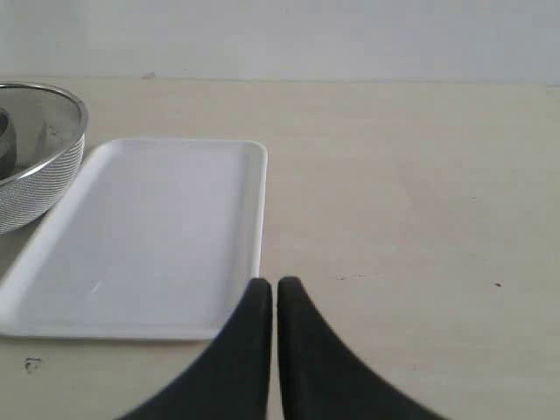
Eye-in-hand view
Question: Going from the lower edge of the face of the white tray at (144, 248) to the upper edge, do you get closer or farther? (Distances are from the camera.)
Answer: farther

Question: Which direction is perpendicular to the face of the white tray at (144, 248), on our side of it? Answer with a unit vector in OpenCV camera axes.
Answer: (0.01, -0.77, -0.64)

